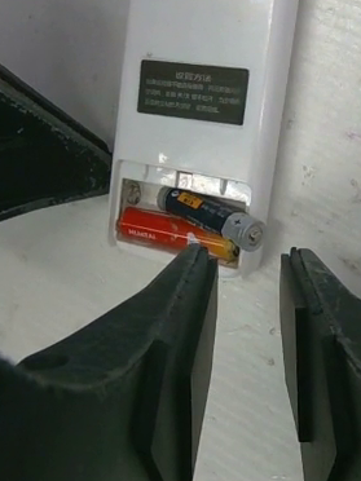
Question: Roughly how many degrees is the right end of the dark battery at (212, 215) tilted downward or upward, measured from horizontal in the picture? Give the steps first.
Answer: Ends: right (263, 237); left (159, 193)
Result: 23 degrees down.

